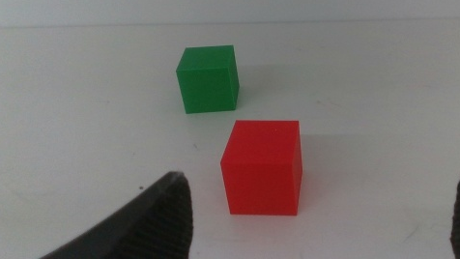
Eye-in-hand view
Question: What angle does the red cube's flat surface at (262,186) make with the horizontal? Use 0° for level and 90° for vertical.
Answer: 86 degrees

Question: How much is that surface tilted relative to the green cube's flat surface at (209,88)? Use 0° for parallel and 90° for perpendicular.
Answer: 8 degrees

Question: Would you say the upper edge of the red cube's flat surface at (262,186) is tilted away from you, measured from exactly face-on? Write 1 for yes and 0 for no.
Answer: 0

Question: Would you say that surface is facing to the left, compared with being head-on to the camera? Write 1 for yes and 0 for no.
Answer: 1

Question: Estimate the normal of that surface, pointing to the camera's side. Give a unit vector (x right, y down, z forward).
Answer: x=-0.18, y=0.64, z=-0.74

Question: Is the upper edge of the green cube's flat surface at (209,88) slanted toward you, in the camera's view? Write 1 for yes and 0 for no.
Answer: 1

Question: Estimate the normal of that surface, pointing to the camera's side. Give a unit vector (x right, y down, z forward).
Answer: x=-0.04, y=0.65, z=-0.76

